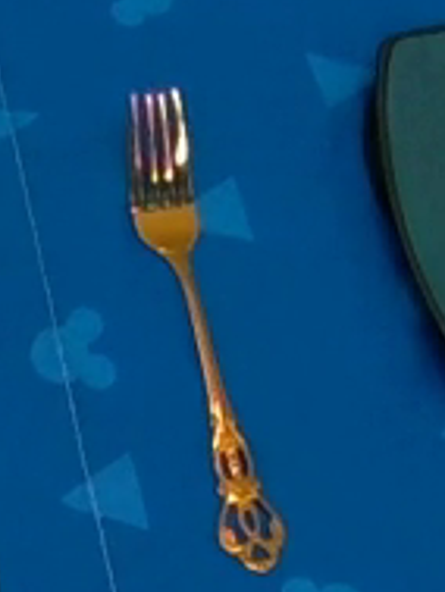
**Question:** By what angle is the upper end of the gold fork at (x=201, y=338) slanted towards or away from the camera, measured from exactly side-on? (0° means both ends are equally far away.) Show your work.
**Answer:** Ends: upper (x=138, y=93); lower (x=260, y=572)
Axis, lower to upper (right, down, forward): (-0.24, -0.88, 0.41)
Result: Away by 24 degrees

